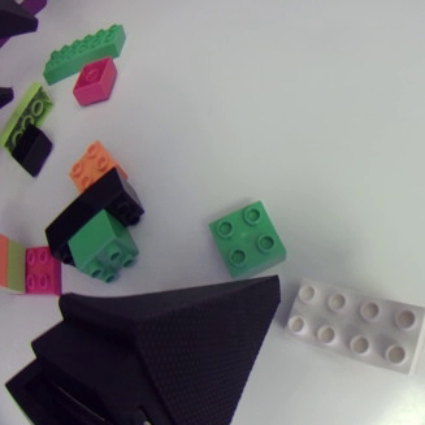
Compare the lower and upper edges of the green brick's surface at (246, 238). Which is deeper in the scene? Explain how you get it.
Normal (right, down, forward): [-0.22, -0.37, -0.90]
Result: Upper
